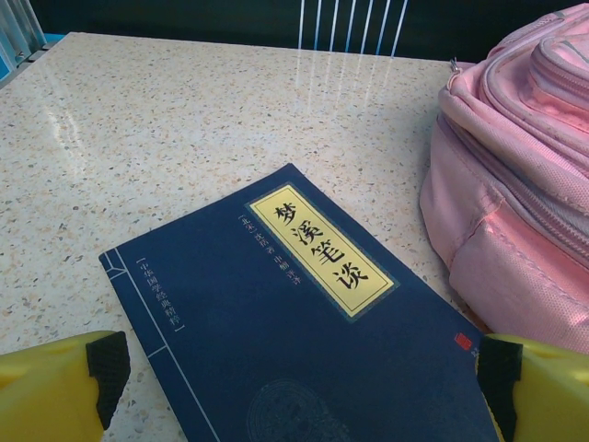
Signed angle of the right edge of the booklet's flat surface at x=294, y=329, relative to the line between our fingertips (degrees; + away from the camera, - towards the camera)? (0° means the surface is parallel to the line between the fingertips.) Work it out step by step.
Normal (right, down, forward): x=0.03, y=-0.66, z=-0.75
Line between the fingertips: x=1.00, y=0.00, z=-0.02
Result: 3
